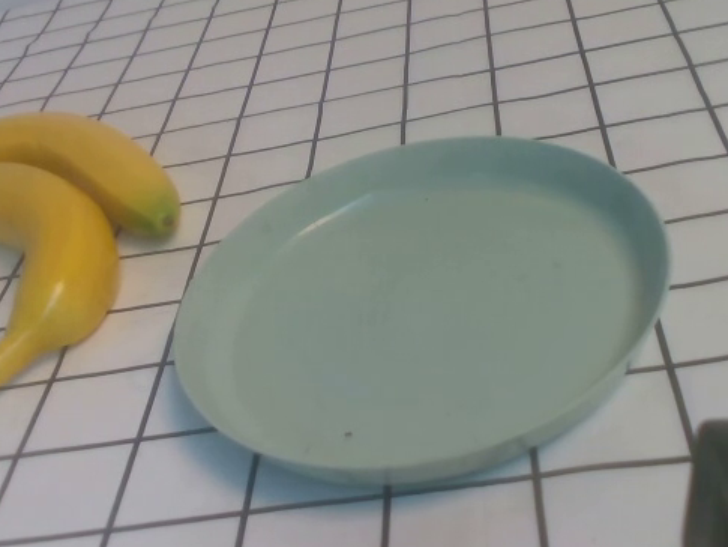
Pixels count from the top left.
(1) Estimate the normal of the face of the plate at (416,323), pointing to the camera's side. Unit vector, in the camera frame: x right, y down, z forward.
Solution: (-0.24, -0.76, -0.60)
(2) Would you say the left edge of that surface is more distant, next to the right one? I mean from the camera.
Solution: yes
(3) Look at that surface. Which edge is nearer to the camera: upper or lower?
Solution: the lower edge
